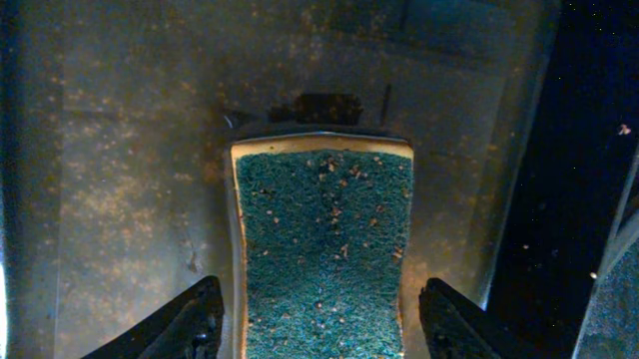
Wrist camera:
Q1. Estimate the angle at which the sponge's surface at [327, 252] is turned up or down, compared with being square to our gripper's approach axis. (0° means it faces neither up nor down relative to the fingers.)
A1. 18° up

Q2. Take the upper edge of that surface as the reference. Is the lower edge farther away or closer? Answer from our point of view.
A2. farther away

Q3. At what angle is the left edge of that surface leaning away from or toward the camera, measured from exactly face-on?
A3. 4° toward the camera

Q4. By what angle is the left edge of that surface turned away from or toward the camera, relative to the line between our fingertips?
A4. 2° toward the camera

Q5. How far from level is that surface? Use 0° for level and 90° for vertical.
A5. 1°

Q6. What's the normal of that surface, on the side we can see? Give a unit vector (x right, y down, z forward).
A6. [0.03, 0.14, -0.99]

